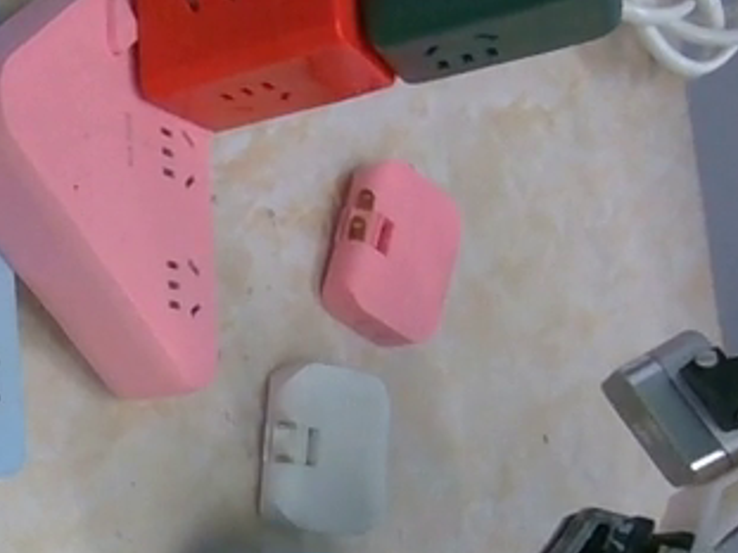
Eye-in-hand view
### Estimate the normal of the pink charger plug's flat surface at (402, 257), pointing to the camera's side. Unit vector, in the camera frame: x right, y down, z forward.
(0.76, -0.13, -0.64)

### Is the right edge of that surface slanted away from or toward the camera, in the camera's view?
away from the camera

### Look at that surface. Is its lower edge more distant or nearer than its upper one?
nearer

